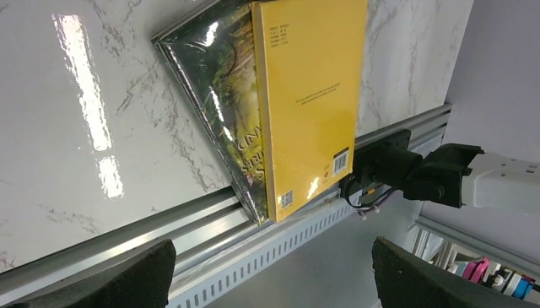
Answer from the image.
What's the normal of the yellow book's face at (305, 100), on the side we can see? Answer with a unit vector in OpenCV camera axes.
[0.69, 0.30, -0.66]
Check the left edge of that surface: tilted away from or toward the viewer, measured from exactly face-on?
Toward
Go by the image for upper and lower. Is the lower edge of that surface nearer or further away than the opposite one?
Further away
